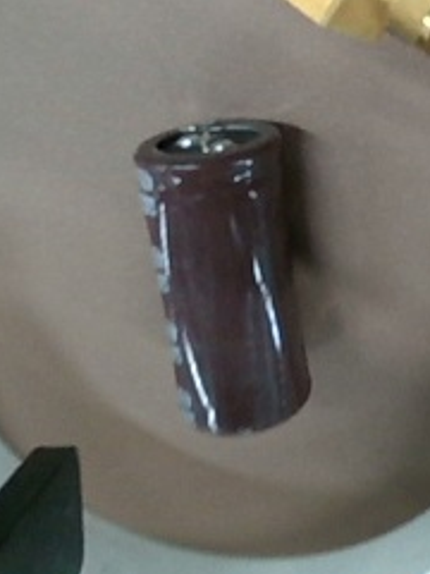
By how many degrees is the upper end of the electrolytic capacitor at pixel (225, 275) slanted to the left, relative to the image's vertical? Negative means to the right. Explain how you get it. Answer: Ends: upper (199, 123); lower (251, 431)
Result: 9
